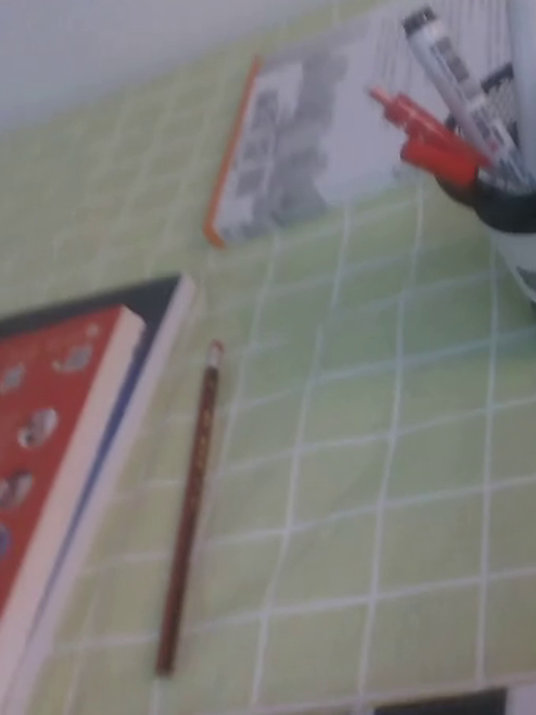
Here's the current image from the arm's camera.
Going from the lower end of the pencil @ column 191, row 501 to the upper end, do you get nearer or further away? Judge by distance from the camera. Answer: Further away.
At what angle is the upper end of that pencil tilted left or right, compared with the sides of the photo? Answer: Right by 9°.
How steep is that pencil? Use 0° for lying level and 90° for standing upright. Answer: 1°.
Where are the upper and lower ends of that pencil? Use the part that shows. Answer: column 217, row 341 and column 163, row 674
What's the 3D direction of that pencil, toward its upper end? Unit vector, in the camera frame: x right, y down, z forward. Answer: (0.08, -0.75, 0.66)
